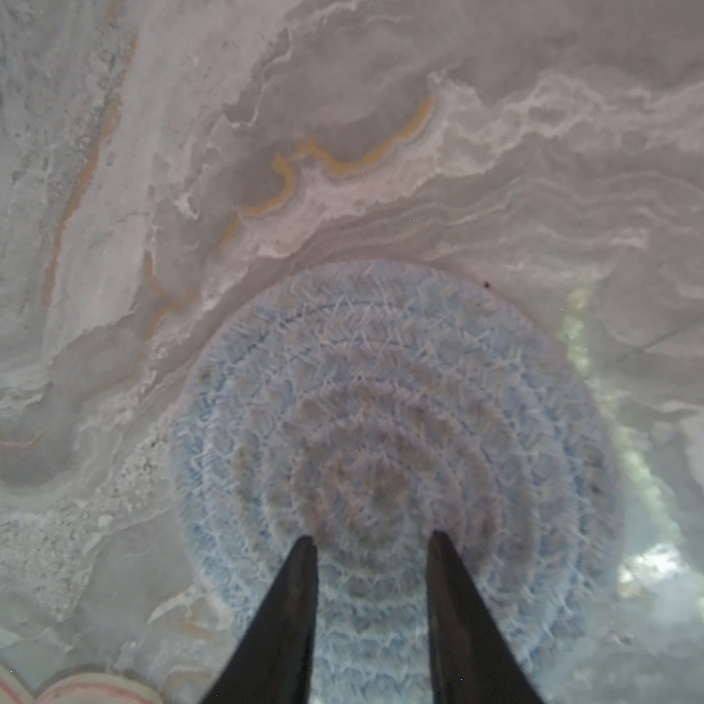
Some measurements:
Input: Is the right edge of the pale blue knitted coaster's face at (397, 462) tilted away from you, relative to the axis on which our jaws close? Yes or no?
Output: no
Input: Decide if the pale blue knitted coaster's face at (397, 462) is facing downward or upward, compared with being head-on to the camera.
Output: downward
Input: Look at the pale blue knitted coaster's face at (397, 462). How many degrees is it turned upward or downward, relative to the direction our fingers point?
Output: 19 deg upward
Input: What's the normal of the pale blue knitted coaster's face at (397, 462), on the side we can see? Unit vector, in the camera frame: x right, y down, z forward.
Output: [-0.22, 0.20, -0.95]
